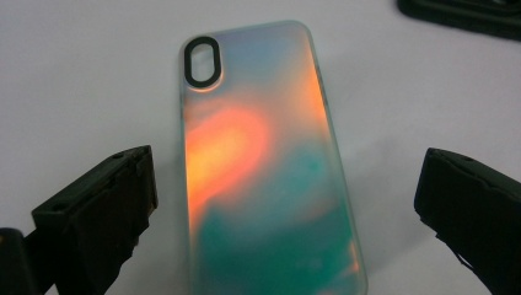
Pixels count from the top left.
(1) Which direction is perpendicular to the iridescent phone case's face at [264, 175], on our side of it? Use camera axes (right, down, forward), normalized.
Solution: [-0.03, -0.27, -0.96]
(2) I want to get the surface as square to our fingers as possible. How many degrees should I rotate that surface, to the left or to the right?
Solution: turn it 2 degrees right
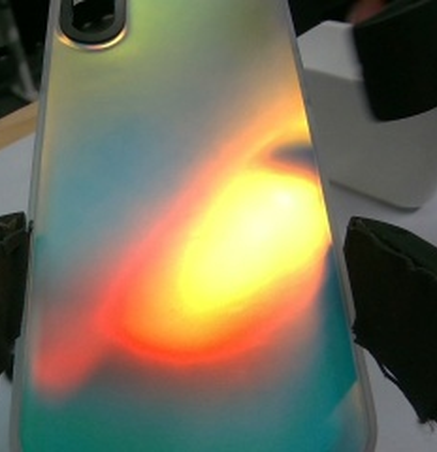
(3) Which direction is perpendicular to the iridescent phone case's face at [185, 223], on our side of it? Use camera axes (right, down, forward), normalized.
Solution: [0.23, -0.34, -0.91]
